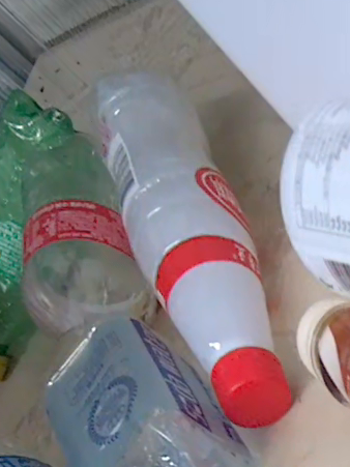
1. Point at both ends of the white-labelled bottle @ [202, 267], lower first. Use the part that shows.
[266, 425] and [124, 74]
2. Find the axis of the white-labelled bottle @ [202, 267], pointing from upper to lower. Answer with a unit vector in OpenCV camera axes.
[0.22, 0.64, -0.73]
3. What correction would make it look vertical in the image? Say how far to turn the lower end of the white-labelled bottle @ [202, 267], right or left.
turn it left by 22 degrees
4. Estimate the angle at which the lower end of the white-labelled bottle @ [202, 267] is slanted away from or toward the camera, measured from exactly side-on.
toward by 47 degrees
